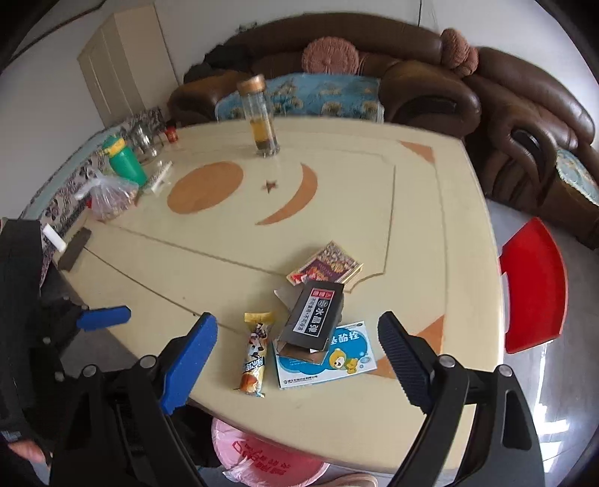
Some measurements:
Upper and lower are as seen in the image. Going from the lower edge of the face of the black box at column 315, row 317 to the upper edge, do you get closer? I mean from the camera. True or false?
false
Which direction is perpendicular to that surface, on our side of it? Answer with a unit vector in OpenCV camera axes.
(-0.12, -0.84, -0.53)
